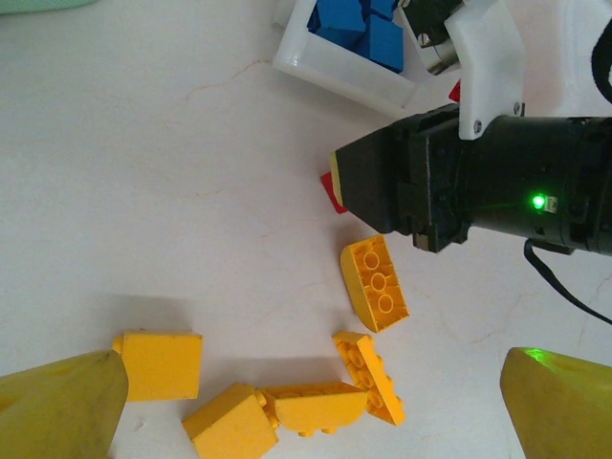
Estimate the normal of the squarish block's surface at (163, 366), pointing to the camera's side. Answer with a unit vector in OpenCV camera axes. [0.46, -0.15, -0.88]
